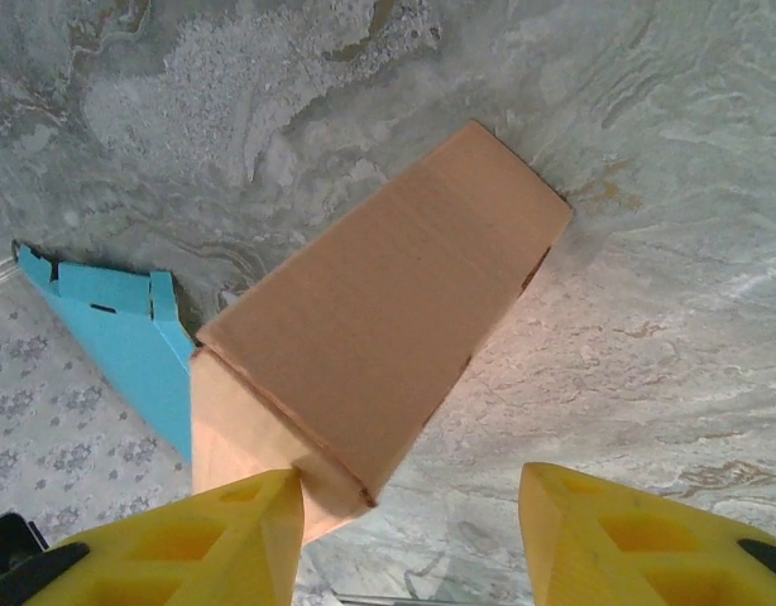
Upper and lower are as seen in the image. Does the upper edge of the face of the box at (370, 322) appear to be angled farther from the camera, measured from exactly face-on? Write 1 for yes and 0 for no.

1

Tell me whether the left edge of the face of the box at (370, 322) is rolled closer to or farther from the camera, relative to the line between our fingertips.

closer to the camera

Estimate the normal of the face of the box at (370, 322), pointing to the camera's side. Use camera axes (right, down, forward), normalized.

x=0.34, y=-0.43, z=-0.84

